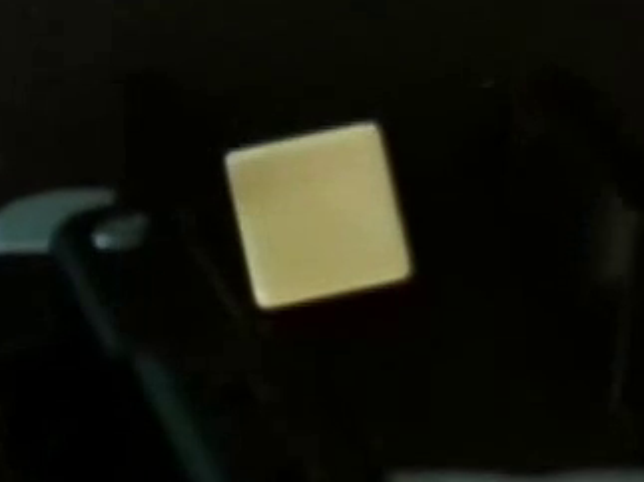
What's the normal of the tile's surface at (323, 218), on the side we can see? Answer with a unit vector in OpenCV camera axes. (0.12, 0.11, -0.99)
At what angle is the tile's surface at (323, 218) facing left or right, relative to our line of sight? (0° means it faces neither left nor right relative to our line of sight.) right by 7 degrees
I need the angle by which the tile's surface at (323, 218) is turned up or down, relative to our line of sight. down by 5 degrees
